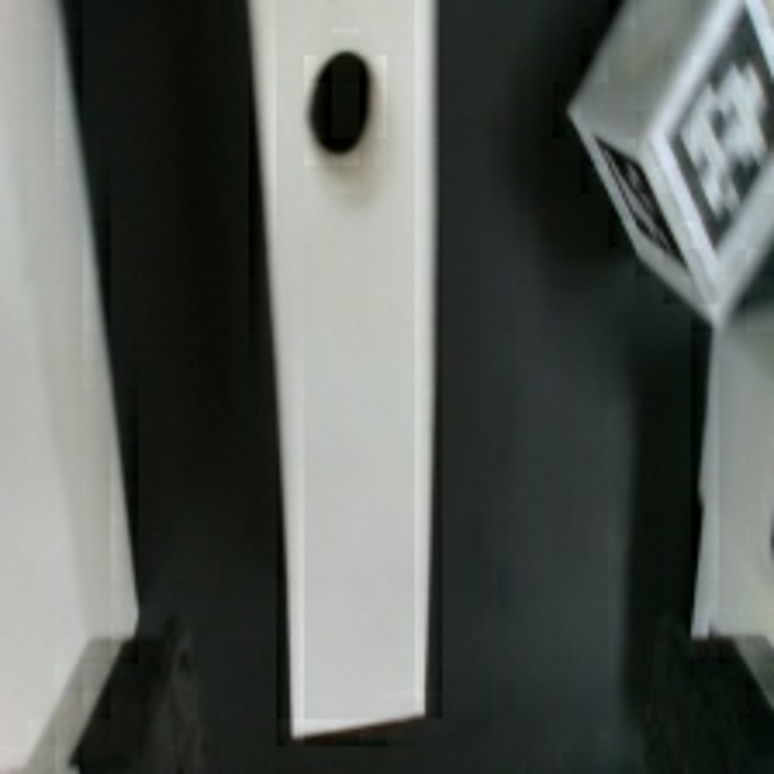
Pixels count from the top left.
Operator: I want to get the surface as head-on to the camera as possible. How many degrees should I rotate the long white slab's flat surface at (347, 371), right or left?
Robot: Turn it 5° left.
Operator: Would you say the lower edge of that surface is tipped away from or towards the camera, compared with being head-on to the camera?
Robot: Away from the camera.
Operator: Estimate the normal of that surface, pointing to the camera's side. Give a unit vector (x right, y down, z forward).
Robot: x=0.15, y=0.37, z=-0.92
